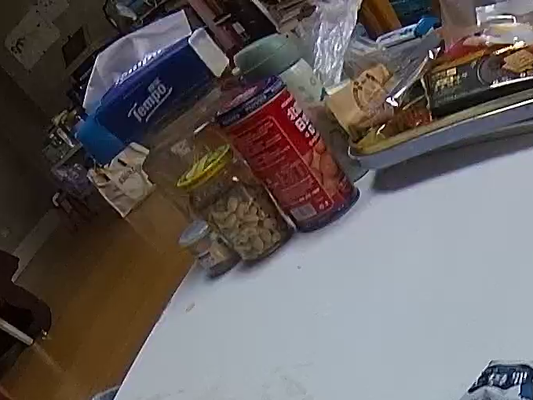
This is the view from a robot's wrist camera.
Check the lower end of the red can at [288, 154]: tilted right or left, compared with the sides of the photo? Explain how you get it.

Ends: lower [329, 222]; upper [246, 88]
Result: right

